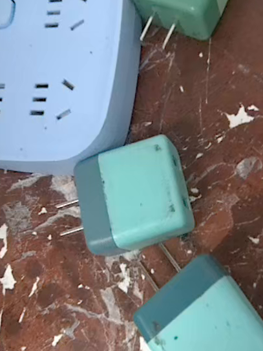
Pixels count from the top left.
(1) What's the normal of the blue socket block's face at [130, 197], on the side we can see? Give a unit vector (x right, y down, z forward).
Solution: x=-0.33, y=-0.24, z=-0.91
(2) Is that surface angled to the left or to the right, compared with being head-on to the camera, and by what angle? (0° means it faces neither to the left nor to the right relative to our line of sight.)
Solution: 20° to the left
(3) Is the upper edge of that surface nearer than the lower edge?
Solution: No
